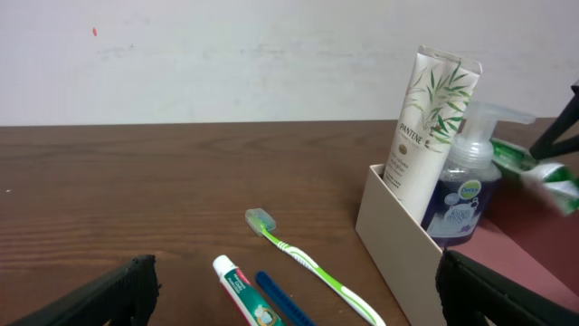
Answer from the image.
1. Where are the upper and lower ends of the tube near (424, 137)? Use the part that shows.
(453, 49) and (397, 216)
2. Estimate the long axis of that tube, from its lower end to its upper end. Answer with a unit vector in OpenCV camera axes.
x=0.13, y=-0.90, z=-0.41
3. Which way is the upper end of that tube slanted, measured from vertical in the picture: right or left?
Right
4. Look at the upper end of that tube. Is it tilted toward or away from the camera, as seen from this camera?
Toward the camera
